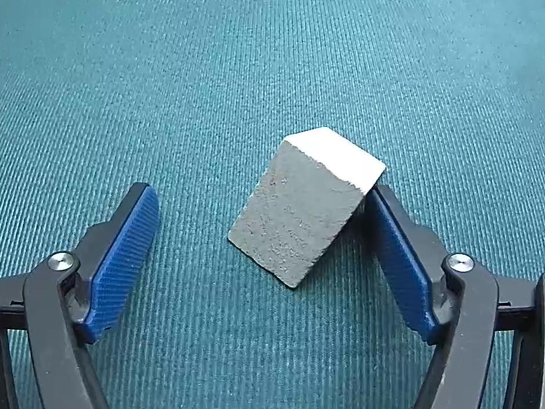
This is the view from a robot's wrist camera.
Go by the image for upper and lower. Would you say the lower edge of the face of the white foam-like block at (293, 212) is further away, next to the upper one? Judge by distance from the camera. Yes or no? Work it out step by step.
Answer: Normal (right, down, forward): x=-0.47, y=0.31, z=-0.83
Result: yes
